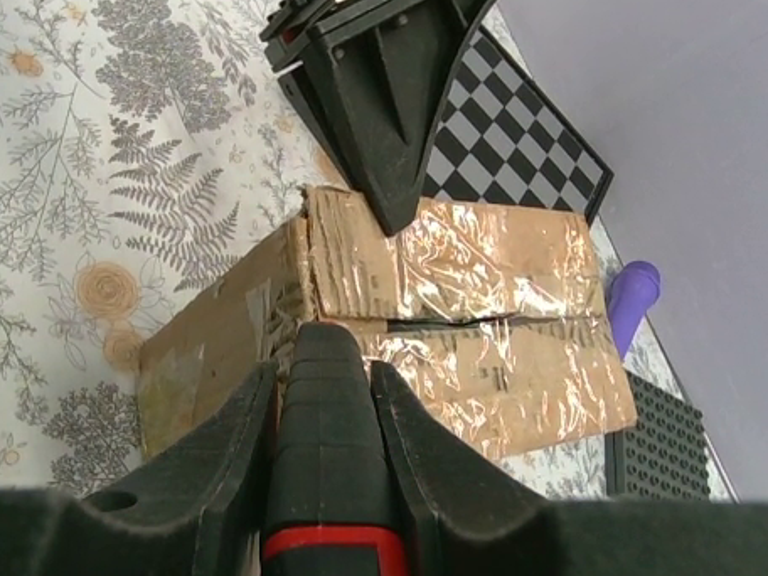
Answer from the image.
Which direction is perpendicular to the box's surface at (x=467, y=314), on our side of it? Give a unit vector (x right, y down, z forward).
[0.57, -0.35, -0.74]
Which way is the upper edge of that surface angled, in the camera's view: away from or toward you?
away from me
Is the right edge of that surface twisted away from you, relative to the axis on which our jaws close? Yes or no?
yes
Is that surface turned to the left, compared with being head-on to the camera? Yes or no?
no
